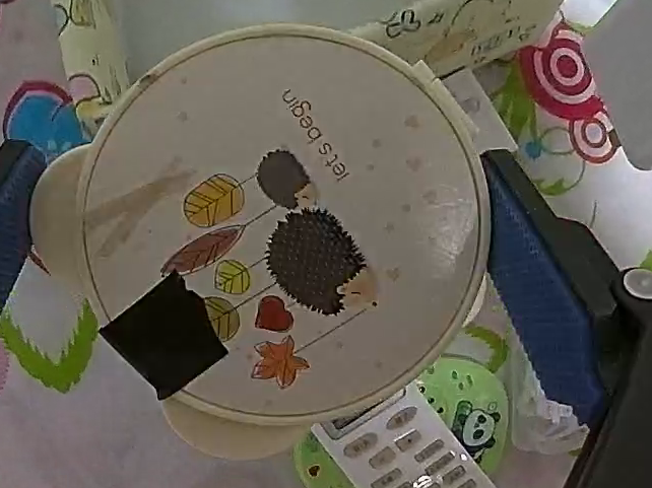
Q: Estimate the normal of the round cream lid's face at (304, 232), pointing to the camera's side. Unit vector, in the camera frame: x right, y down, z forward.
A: x=0.06, y=0.12, z=-0.99
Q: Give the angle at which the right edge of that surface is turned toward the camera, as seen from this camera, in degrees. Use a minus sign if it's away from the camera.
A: -1
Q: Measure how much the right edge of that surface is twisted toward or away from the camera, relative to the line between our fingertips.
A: toward by 4 degrees
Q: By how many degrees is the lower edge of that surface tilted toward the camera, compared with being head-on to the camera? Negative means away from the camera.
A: -6
